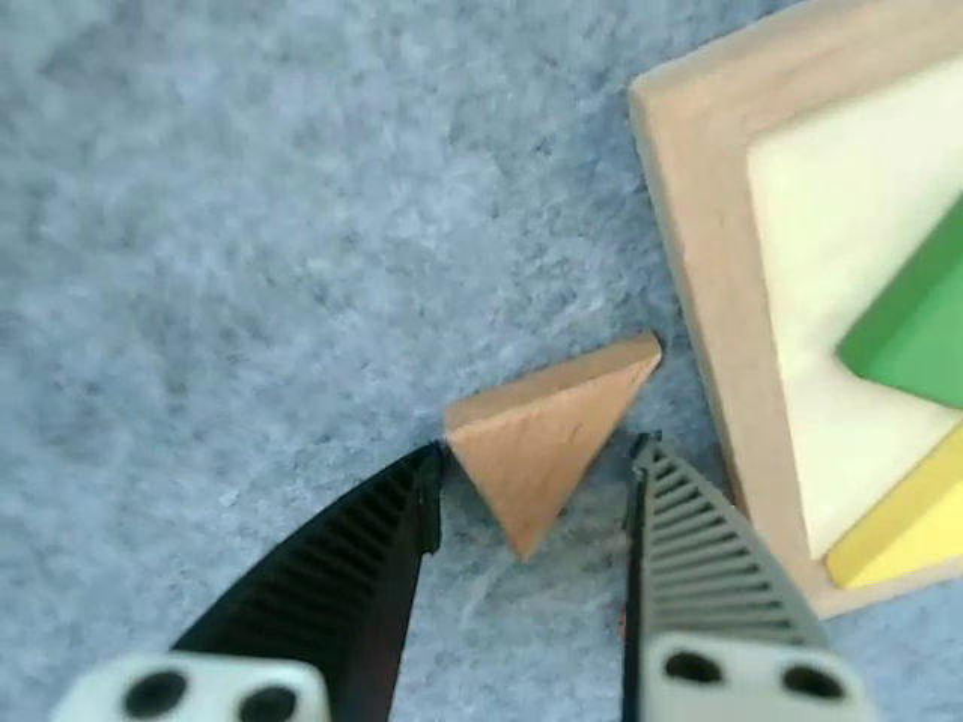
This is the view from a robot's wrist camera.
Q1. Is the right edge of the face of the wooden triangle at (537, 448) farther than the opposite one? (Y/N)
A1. Y

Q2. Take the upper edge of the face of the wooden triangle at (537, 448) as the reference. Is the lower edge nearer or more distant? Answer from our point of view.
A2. more distant

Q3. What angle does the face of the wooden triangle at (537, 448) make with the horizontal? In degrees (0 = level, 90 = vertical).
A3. 1 deg

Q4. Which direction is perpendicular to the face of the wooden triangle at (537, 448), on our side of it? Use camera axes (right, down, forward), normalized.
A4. x=0.11, y=0.56, z=-0.82

